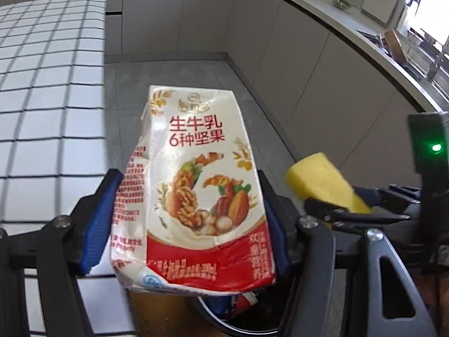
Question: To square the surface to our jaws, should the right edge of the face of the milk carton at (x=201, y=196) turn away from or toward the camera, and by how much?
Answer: Turn it away from the camera by 2°

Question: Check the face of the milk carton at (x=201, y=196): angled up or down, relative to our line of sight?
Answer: Up

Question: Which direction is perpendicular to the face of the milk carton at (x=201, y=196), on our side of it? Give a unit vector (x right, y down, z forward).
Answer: [0.12, -0.49, -0.86]

